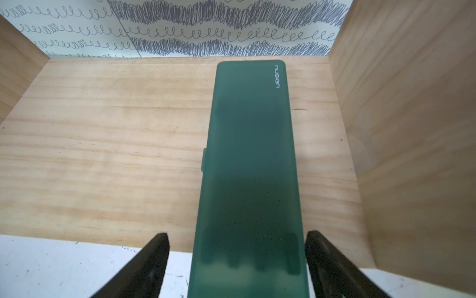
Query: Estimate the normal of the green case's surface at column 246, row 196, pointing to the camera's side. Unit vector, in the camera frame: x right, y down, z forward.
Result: x=-0.11, y=-0.40, z=-0.91
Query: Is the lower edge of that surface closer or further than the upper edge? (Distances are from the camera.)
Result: Closer
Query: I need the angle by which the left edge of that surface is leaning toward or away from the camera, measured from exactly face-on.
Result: Away from the camera by 4°
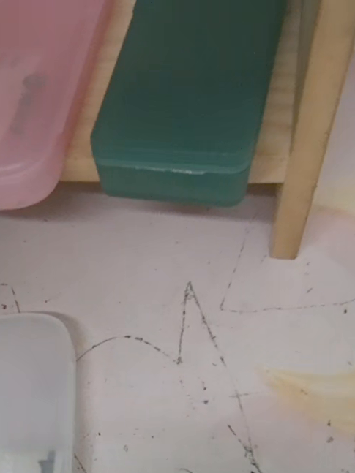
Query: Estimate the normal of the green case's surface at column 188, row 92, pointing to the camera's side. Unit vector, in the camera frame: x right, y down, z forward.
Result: x=-0.09, y=-0.65, z=-0.76
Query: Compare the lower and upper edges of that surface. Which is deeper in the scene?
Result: The upper edge
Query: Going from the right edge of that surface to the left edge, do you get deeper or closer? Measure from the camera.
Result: Deeper
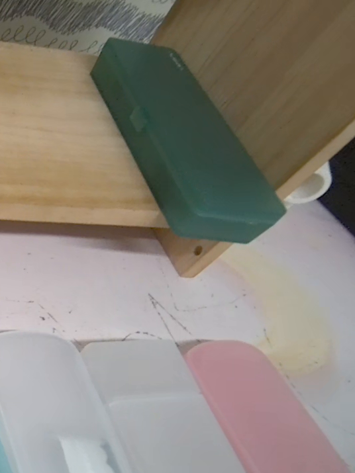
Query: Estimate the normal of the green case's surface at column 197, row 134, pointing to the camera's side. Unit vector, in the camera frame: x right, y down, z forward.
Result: x=0.55, y=-0.66, z=-0.51
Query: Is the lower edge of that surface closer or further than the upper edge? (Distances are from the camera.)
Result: Closer
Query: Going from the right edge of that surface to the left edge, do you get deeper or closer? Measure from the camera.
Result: Closer
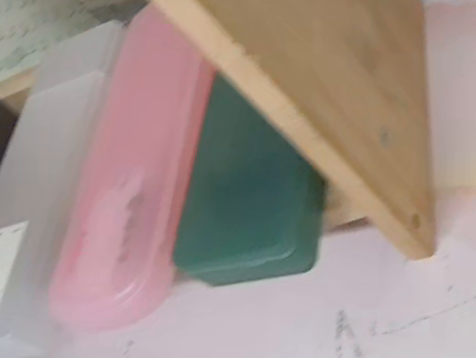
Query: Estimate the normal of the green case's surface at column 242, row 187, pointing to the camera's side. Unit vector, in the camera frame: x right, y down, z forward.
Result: x=-0.63, y=-0.45, z=-0.63
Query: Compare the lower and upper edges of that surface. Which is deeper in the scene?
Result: The upper edge
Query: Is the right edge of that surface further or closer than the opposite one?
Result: Closer
